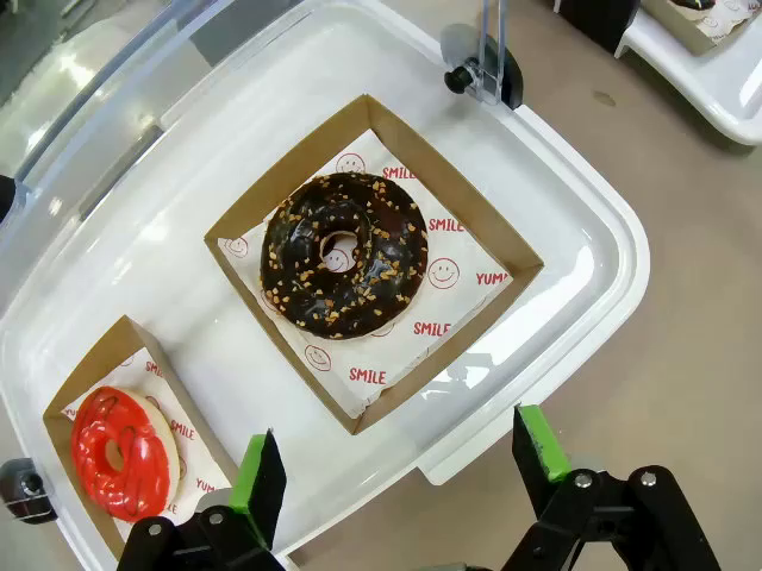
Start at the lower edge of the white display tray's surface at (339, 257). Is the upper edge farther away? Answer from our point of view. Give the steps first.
Normal (right, down, forward): x=-0.16, y=-0.17, z=-0.97
Result: Yes.
